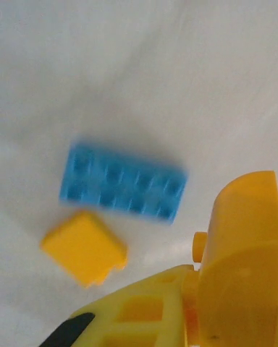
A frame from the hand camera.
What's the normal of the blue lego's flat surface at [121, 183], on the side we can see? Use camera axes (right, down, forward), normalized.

[-0.01, 0.27, -0.96]

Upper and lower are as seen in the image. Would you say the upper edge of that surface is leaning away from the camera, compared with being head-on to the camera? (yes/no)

No.

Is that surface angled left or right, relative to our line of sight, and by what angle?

Left by 4°.

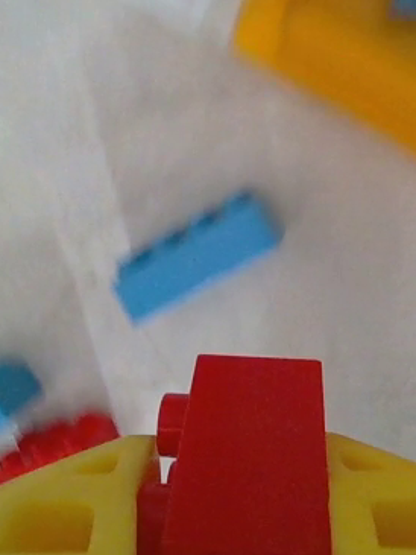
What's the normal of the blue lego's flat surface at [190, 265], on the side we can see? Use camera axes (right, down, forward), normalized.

[-0.21, 0.21, -0.95]

